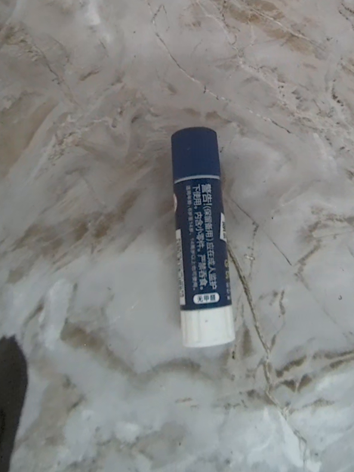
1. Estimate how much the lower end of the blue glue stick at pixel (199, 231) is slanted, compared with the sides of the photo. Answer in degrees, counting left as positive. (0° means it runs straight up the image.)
-4
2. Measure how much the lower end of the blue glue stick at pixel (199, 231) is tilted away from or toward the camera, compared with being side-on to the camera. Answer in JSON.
{"direction": "toward", "degrees": 6}
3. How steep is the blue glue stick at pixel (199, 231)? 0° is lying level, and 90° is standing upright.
0 deg
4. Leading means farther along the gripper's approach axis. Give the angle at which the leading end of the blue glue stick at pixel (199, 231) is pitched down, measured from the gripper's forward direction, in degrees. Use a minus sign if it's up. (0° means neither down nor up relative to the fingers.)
-45
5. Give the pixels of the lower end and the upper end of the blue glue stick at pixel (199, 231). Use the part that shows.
(207, 346) and (192, 127)
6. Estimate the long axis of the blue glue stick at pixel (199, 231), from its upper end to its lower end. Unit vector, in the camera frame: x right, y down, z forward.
(0.07, 0.99, -0.10)
